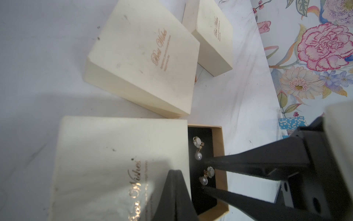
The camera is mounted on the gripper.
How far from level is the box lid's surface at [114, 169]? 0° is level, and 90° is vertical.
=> 2°
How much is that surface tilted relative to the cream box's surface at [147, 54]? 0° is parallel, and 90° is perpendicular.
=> 2°
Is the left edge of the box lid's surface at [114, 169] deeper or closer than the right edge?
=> Closer
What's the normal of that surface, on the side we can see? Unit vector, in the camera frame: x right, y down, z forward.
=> (0.60, -0.19, -0.78)
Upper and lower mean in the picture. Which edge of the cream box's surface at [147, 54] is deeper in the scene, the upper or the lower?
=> The upper edge
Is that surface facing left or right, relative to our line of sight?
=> Right
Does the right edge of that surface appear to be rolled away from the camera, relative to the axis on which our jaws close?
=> Yes
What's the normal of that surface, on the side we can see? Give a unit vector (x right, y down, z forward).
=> (0.62, -0.17, -0.76)
